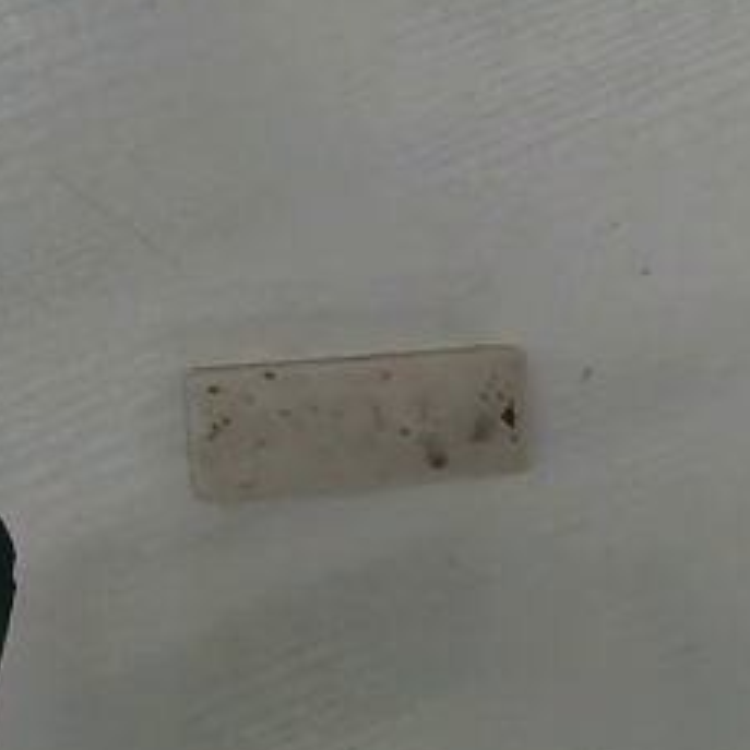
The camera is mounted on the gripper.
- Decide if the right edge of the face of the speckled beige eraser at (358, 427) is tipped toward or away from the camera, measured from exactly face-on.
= Away.
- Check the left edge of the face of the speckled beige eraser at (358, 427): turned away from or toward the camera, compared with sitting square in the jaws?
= Toward.
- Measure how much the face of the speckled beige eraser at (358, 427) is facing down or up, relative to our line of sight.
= Down by 7°.
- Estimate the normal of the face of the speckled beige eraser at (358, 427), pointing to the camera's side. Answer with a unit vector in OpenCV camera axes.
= [0.17, 0.08, -0.98]
